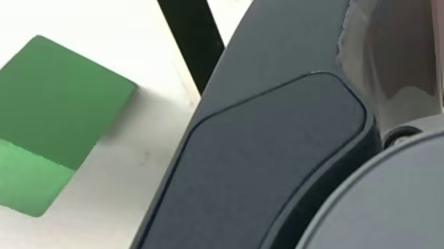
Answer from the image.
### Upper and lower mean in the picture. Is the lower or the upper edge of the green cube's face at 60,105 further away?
the upper edge

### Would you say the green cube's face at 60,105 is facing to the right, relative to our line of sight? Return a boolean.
true

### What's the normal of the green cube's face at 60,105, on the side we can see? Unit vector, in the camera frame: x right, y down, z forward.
(0.41, -0.45, -0.79)

